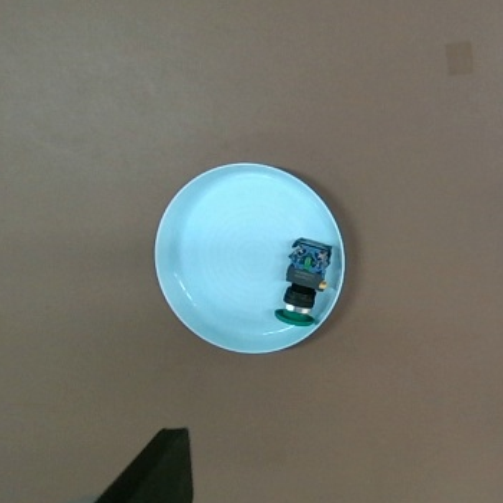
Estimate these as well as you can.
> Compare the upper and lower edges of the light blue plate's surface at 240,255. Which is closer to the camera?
The upper edge.
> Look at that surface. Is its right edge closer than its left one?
Yes.
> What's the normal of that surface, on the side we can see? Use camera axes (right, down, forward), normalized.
[-0.31, 0.16, -0.94]
